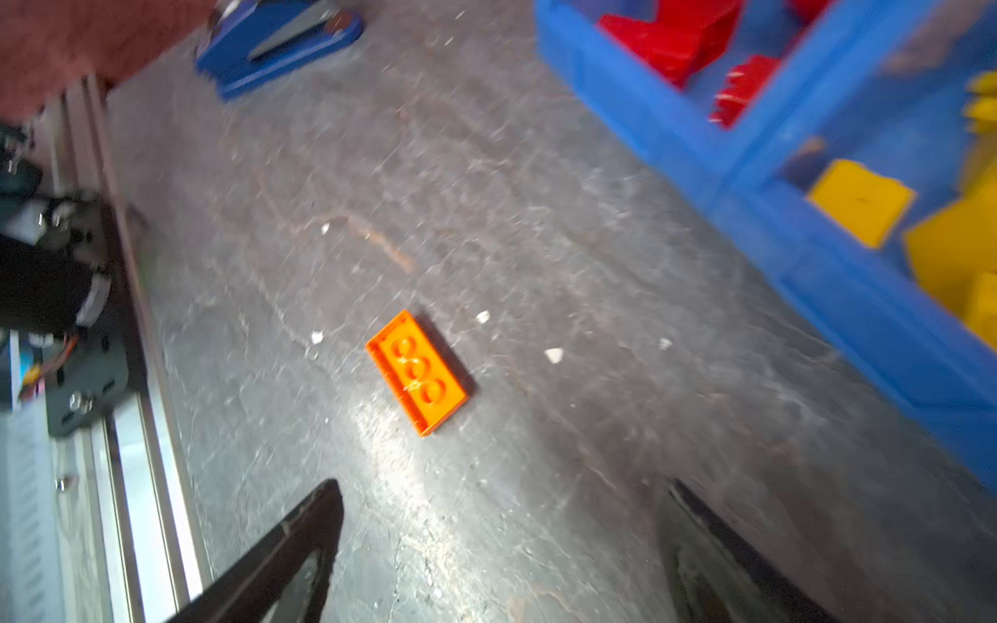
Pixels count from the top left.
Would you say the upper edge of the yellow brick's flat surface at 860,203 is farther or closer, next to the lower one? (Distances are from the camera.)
Farther.
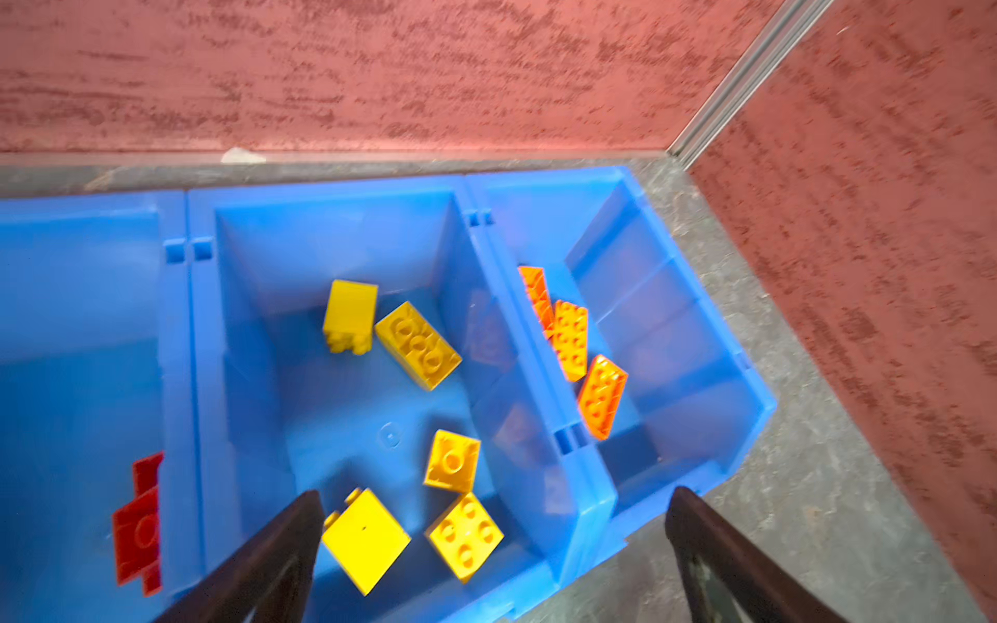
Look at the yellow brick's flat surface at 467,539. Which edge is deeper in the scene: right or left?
Right.
